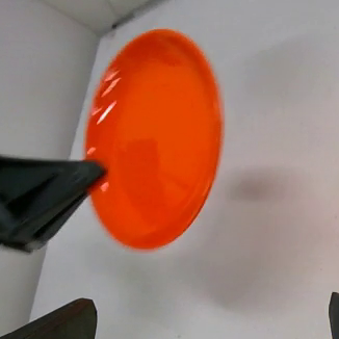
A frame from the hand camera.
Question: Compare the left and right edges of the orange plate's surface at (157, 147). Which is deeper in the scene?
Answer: left

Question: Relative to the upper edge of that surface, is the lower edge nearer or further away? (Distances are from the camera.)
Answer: nearer

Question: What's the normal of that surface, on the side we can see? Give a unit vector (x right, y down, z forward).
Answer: x=-0.77, y=-0.12, z=-0.62

